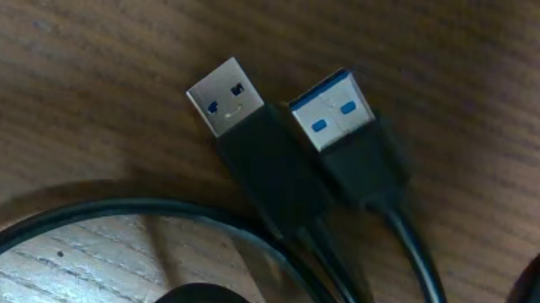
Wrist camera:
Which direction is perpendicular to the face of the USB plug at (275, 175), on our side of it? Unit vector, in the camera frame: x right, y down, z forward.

(0.28, 0.10, -0.96)

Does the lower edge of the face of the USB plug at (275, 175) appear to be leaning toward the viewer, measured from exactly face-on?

No

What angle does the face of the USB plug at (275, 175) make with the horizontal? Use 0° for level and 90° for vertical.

3 deg

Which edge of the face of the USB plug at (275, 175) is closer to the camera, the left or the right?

Left

